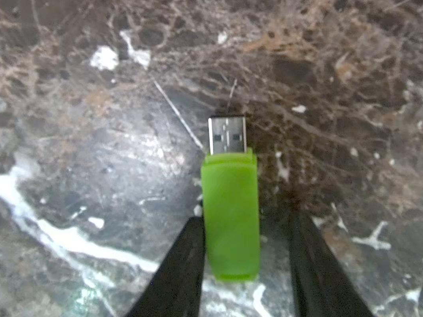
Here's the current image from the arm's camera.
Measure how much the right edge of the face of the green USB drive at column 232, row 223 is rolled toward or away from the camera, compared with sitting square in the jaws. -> away from the camera by 3°
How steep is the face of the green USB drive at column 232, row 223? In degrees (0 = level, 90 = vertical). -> 5°
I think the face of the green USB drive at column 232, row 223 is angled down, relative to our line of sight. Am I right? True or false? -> true
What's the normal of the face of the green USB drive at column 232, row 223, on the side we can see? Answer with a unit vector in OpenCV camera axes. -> (-0.09, 0.37, -0.92)
